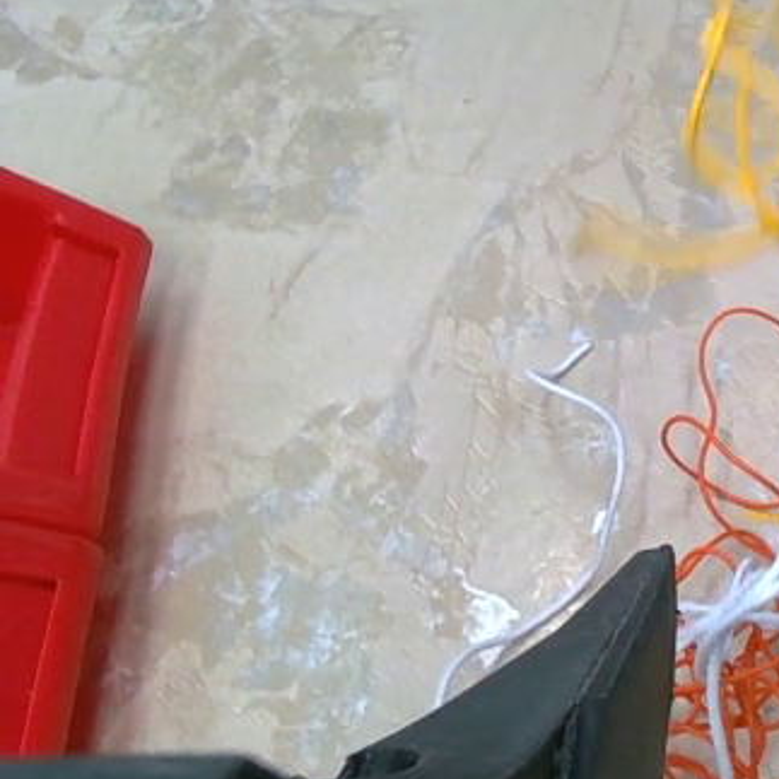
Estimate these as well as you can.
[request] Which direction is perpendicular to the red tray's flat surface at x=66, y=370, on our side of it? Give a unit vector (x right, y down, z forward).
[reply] x=0.47, y=-0.54, z=-0.70
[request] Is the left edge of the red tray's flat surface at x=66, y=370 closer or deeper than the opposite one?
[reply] closer
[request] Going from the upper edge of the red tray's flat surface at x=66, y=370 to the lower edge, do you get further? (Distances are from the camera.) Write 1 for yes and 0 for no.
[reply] 0
